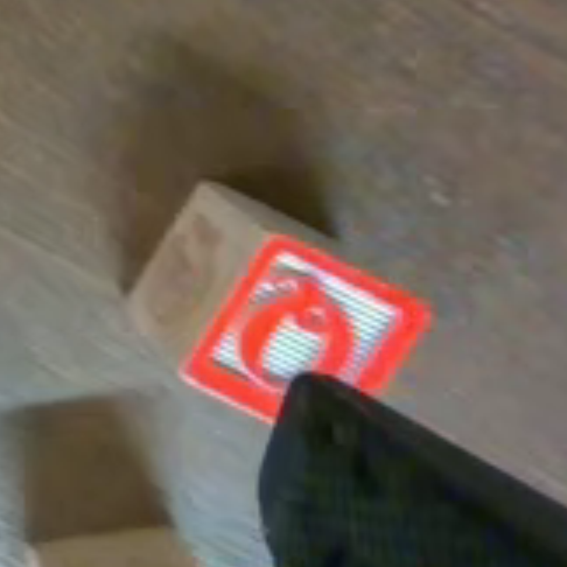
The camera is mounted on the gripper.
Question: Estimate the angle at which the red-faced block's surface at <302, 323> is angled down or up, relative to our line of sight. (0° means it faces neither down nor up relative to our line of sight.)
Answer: Down by 24 degrees.

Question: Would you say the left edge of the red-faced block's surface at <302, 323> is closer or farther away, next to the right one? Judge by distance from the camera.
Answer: Closer.

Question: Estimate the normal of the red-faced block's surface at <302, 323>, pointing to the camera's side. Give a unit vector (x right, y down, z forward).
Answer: [0.38, 0.35, -0.86]

